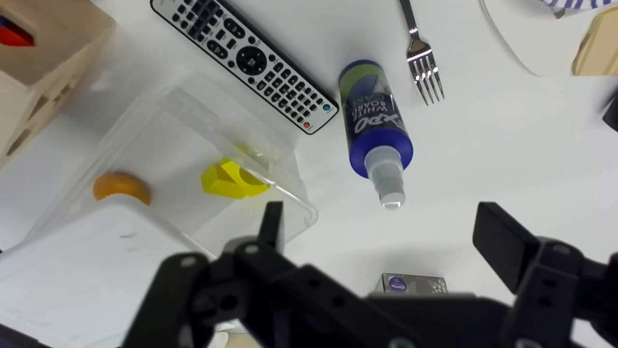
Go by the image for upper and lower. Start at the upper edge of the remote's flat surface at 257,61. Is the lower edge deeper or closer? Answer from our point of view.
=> deeper
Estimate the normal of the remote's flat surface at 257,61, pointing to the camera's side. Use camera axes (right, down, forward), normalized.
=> [0.03, 0.63, -0.78]
